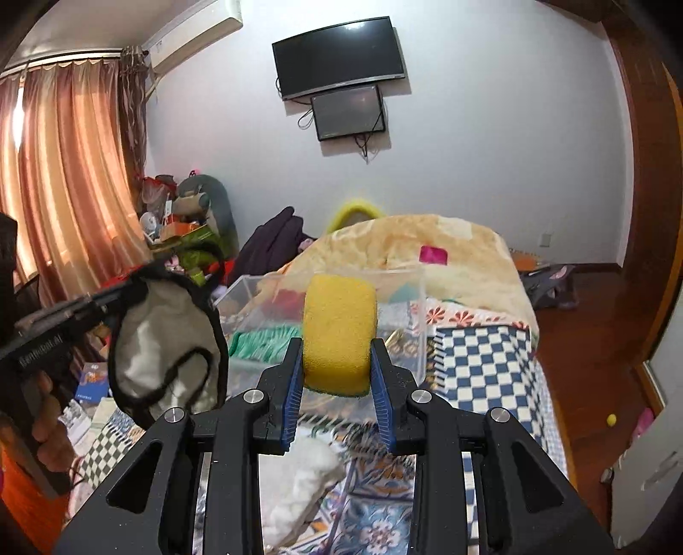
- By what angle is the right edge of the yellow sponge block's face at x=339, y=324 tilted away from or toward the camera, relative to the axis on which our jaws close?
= 1 degree away from the camera
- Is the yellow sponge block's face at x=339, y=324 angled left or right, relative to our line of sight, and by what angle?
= 2 degrees right
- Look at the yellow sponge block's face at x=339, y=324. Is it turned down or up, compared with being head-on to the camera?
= Up
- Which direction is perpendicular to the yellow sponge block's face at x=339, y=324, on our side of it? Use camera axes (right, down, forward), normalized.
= [0.04, -0.67, -0.74]
